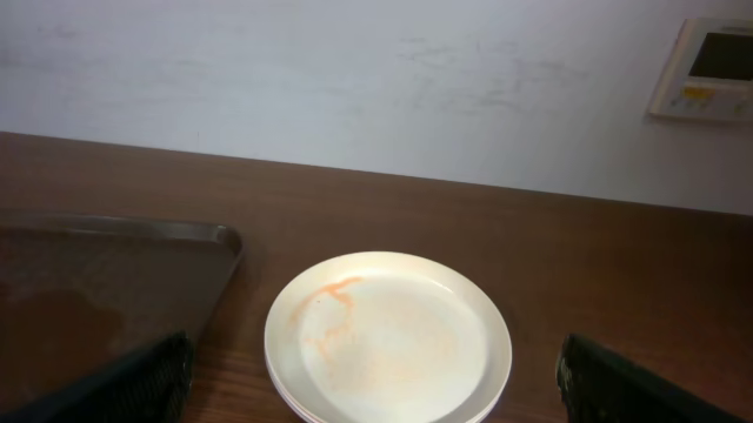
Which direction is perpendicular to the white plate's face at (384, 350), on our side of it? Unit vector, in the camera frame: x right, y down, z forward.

x=0.08, y=-0.85, z=-0.51

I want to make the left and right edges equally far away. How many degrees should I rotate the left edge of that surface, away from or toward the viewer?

Turn it away from the viewer by 7°

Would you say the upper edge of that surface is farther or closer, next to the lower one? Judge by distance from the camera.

Farther

